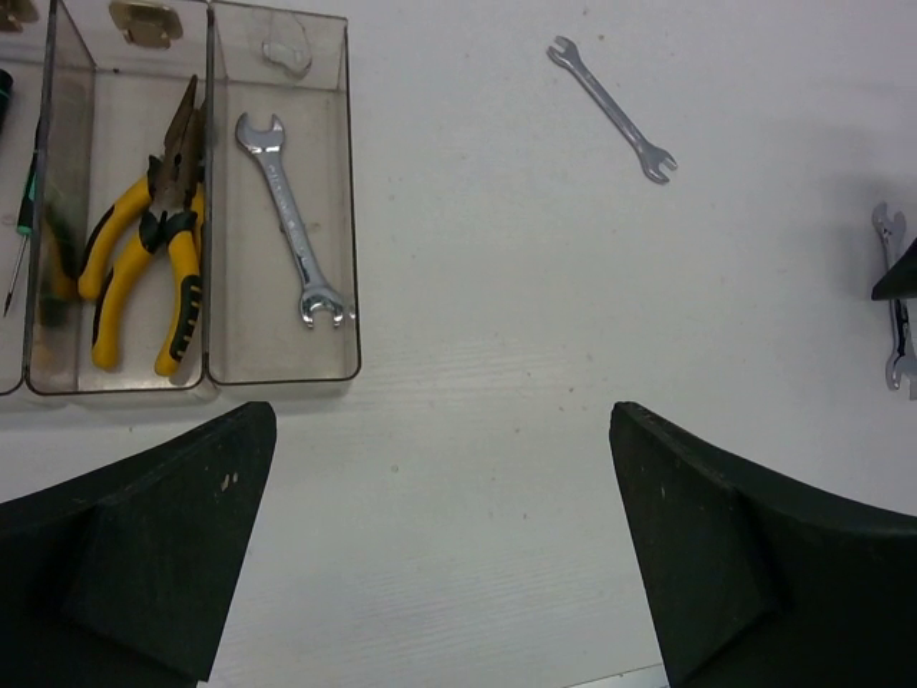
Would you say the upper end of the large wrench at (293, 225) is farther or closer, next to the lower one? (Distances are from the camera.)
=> farther
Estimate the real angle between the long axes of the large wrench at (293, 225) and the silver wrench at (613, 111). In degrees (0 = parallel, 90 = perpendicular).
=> 19°
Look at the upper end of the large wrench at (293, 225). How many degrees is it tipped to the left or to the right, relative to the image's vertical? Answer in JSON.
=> {"direction": "left", "degrees": 19}
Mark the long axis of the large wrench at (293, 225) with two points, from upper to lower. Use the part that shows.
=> (253, 111) and (329, 328)
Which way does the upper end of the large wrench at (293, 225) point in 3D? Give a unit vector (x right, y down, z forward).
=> x=-0.36, y=-0.92, z=0.14
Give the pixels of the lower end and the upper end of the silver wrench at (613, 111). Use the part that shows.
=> (670, 180) and (554, 40)
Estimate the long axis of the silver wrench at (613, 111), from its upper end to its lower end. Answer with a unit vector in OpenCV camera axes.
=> x=0.63, y=0.77, z=-0.02
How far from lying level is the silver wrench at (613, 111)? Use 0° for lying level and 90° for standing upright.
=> 0°
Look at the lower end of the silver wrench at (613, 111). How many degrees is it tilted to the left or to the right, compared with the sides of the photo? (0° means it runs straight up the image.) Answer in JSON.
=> {"direction": "right", "degrees": 40}
